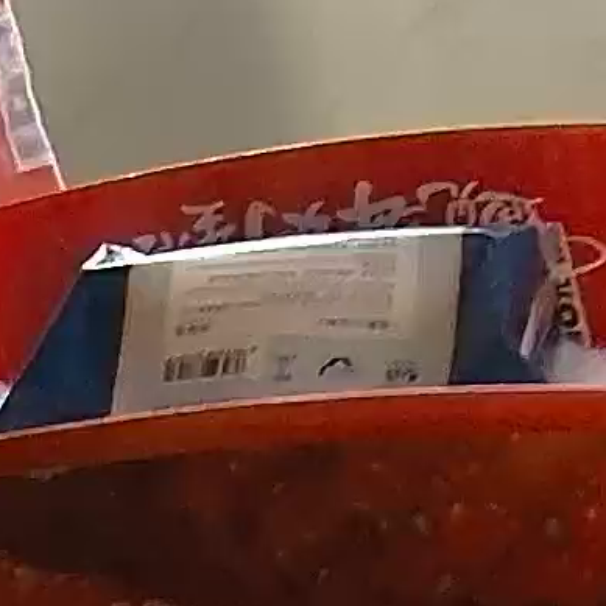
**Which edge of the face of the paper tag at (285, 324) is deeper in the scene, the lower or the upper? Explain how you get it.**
Normal (right, down, forward): x=-0.20, y=-0.48, z=-0.85
Result: The upper edge

